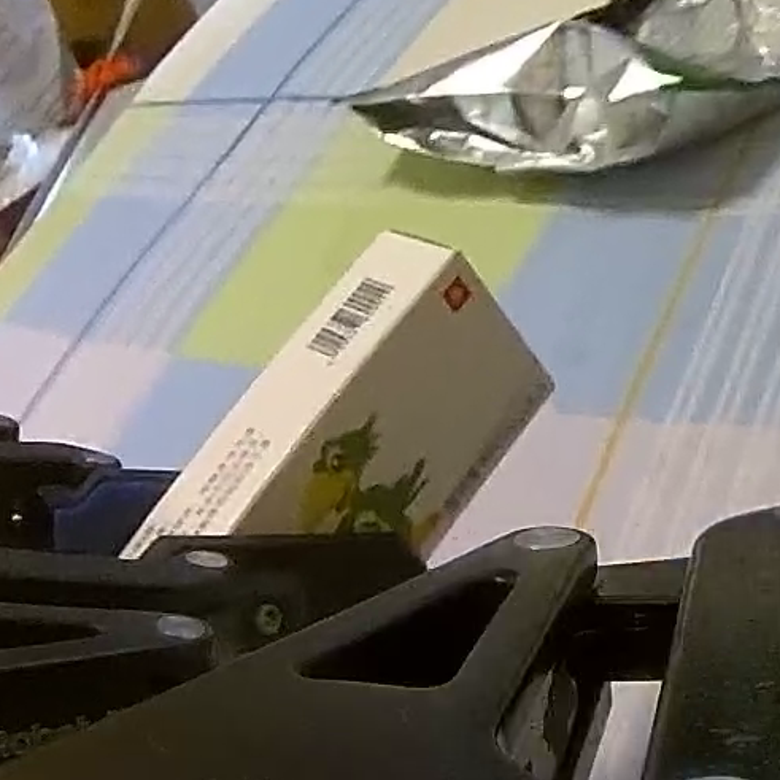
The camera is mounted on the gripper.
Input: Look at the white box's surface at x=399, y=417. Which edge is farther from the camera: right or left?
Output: the right edge
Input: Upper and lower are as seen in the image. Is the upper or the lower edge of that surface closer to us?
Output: the upper edge
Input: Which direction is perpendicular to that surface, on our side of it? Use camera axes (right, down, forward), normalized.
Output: (0.49, 0.22, -0.85)
